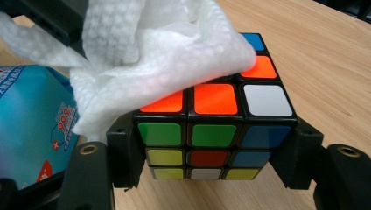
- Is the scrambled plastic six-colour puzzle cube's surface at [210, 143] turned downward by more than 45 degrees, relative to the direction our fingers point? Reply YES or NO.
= NO
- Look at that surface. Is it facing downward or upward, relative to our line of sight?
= downward
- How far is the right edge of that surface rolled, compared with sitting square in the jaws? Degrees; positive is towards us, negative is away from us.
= 1
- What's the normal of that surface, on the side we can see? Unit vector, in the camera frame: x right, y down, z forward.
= x=-0.02, y=0.72, z=-0.70
